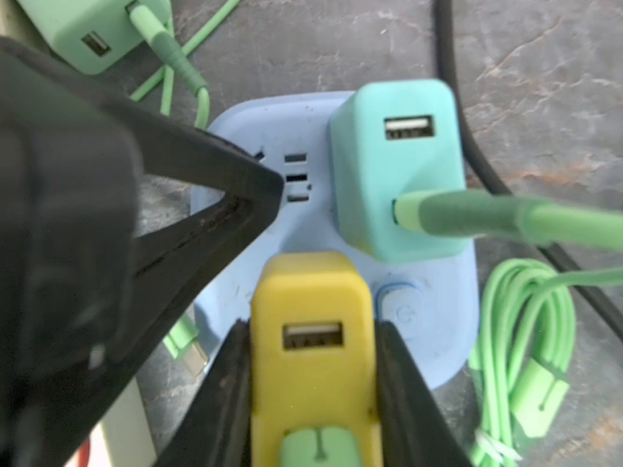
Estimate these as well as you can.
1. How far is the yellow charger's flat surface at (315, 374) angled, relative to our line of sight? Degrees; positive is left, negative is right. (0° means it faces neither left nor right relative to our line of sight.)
1
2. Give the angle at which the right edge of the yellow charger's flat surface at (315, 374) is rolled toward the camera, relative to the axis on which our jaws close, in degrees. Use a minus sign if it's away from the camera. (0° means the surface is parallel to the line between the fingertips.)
1
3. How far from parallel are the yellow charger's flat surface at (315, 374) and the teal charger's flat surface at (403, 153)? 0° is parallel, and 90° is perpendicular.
5°
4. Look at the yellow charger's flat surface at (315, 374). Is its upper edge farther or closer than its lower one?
closer
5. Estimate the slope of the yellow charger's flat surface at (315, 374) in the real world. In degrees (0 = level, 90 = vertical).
7°
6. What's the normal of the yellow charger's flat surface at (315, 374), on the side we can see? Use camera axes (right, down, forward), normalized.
x=-0.02, y=0.11, z=-0.99
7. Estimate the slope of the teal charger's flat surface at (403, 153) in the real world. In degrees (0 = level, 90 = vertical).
2°
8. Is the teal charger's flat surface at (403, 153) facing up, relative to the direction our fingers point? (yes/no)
yes
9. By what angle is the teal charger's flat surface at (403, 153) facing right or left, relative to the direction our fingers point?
right by 5°
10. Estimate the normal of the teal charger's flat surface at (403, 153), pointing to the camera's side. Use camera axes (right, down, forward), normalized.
x=0.07, y=0.09, z=-0.99
